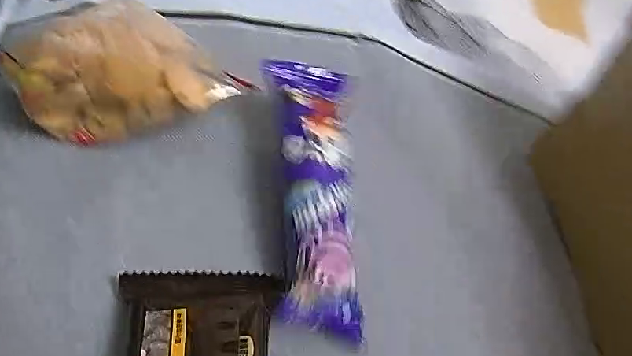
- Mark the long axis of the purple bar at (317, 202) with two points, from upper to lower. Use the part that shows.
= (308, 58) and (321, 347)
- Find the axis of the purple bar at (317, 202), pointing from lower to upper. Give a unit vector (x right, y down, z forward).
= (-0.03, -0.81, 0.59)
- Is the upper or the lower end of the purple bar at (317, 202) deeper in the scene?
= the upper end
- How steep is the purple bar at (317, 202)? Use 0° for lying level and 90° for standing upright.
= 5 deg
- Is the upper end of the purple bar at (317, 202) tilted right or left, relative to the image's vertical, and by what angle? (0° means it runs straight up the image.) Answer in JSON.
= {"direction": "left", "degrees": 3}
